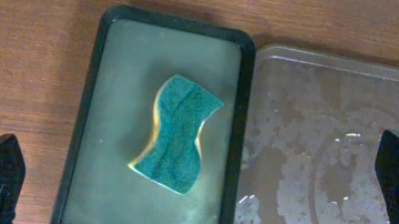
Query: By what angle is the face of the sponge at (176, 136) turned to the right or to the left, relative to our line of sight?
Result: To the right by 8 degrees.
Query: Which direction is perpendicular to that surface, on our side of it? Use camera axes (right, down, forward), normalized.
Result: x=0.20, y=-0.04, z=-0.98
